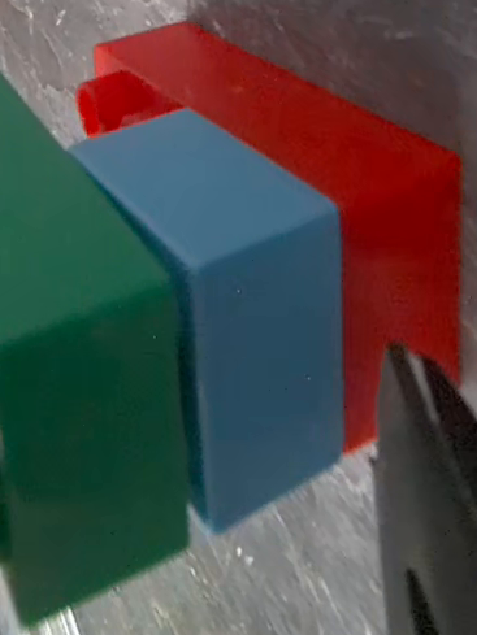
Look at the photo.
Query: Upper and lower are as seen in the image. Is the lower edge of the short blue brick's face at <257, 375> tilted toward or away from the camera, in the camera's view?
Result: Away from the camera
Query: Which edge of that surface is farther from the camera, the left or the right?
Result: The right edge
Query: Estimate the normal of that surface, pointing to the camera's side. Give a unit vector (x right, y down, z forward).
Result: [0.56, 0.44, -0.70]
